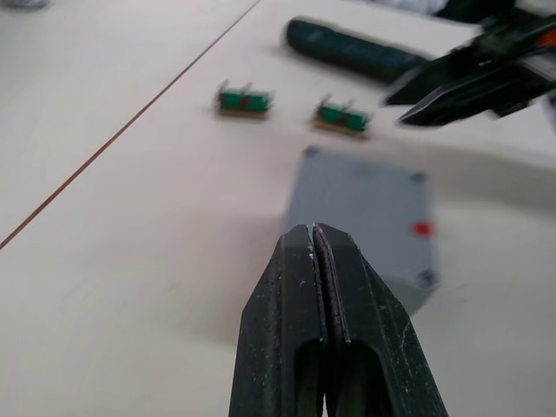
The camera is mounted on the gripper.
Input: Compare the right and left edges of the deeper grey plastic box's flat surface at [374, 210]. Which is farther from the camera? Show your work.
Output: Normal (right, down, forward): [0.12, -0.66, -0.74]
Result: right
